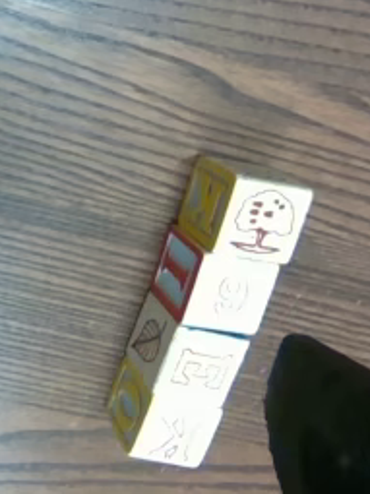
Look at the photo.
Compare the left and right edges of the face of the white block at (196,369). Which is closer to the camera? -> left
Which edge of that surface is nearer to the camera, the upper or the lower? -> upper
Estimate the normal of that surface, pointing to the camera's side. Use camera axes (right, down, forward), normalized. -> [0.39, 0.37, -0.84]
